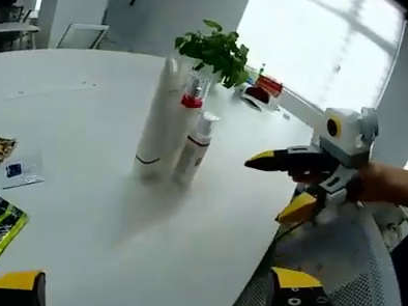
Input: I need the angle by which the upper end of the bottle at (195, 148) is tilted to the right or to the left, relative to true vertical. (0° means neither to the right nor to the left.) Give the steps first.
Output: Ends: upper (211, 113); lower (180, 182)
Axis, lower to upper (right, down, forward): (0.39, -0.82, -0.41)
Up: (0.40, -0.80, -0.45)
Result: 1 deg to the left
